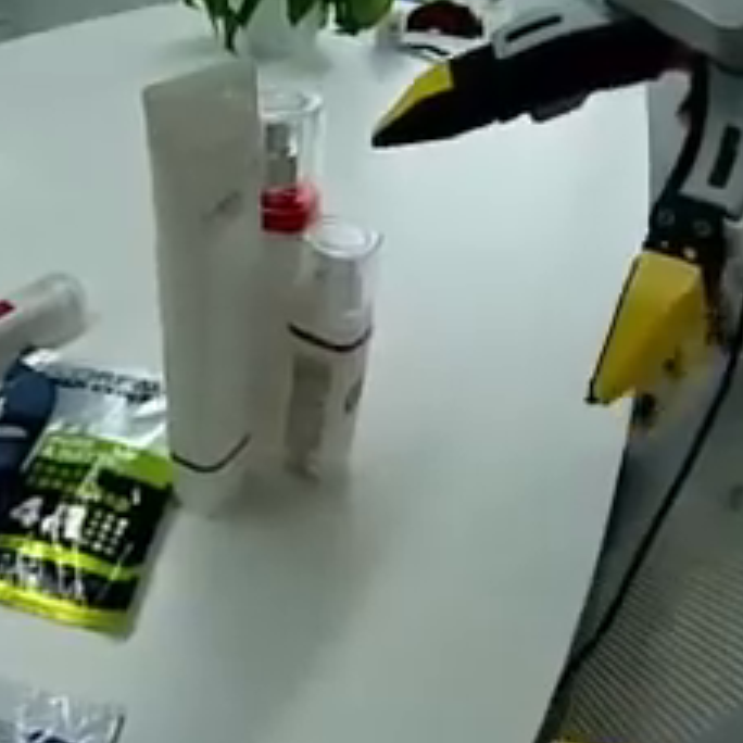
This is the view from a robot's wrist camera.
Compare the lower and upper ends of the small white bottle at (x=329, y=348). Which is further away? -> The lower end.
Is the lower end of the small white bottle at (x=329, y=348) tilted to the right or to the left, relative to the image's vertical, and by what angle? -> To the left by 7 degrees.
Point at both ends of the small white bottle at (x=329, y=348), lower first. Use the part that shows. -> (x=311, y=477) and (x=342, y=220)
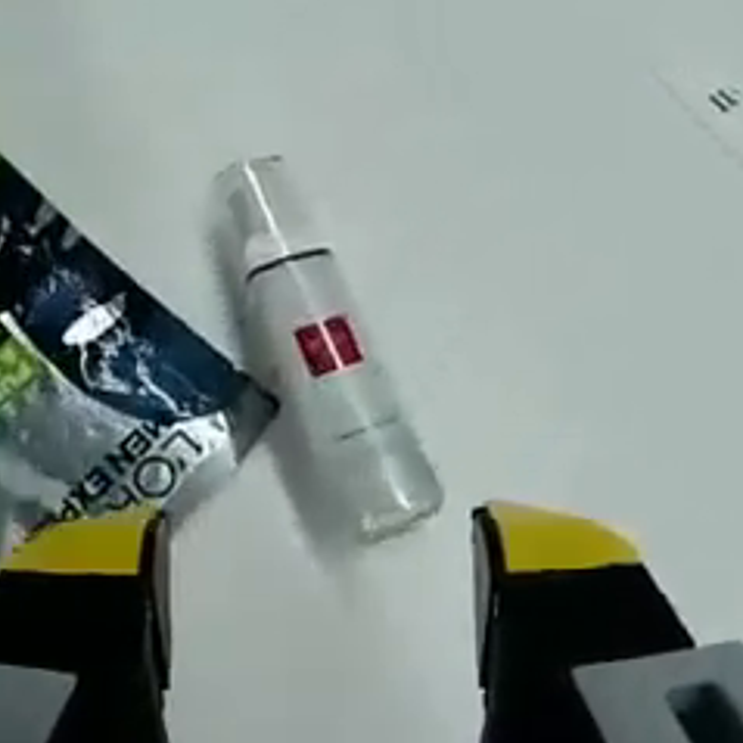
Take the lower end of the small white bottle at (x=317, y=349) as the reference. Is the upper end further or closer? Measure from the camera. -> Further.
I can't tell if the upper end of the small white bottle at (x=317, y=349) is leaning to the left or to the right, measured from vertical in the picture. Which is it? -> To the left.
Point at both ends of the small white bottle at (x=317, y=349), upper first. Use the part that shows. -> (x=240, y=163) and (x=396, y=533)
